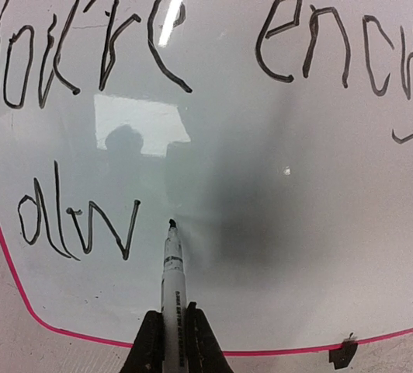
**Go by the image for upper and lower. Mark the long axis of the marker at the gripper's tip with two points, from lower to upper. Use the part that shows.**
column 174, row 372 and column 173, row 219

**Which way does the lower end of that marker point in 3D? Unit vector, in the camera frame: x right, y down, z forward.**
[0.11, 0.46, -0.88]

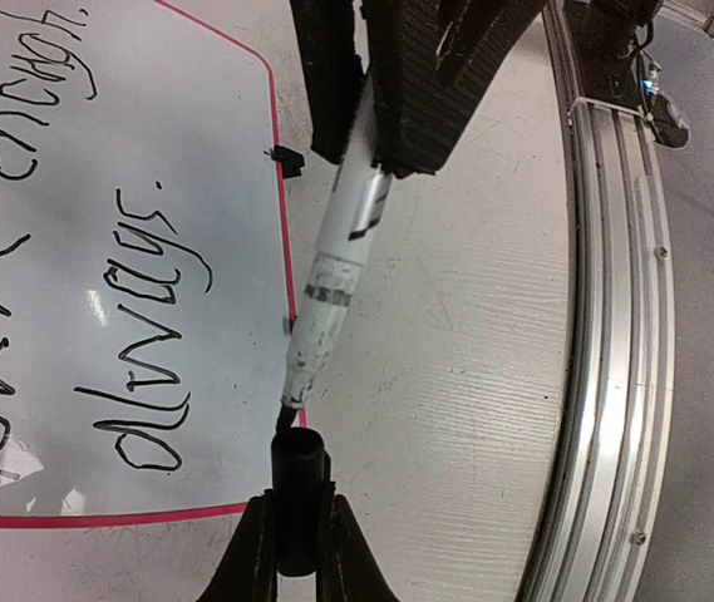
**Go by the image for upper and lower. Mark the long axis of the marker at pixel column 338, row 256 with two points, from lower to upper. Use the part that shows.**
column 287, row 432 and column 385, row 79

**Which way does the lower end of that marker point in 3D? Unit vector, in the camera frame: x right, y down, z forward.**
[-0.28, 0.95, 0.13]

